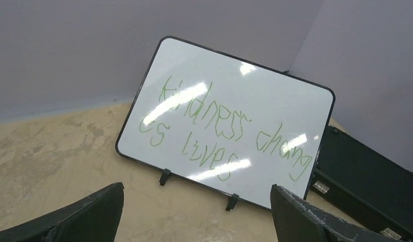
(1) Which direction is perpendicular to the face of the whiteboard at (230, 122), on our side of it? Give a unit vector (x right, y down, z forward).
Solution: [-0.03, -0.25, -0.97]
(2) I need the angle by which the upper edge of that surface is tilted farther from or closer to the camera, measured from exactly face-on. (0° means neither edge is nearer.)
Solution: 14 degrees farther
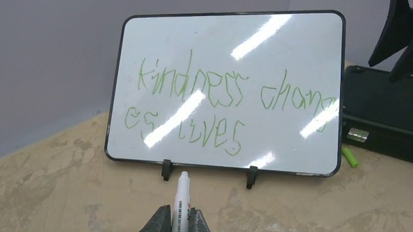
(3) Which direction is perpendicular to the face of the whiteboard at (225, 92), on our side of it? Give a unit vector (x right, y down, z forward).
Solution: [-0.14, -0.31, -0.94]
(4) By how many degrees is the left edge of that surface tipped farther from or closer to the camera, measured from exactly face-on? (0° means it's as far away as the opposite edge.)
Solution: 4 degrees farther
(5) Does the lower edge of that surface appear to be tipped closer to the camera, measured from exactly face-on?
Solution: yep
